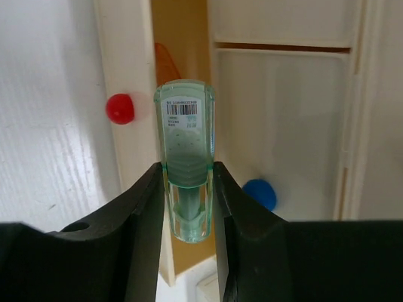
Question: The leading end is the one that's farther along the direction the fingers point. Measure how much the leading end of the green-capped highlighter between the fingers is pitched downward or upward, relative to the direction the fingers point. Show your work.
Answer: Ends: upper (183, 79); lower (192, 243)
Axis, lower to upper (right, down, forward): (-0.03, -0.90, -0.44)
Fingers: (-0.01, -0.81, 0.59)
Result: 62° up

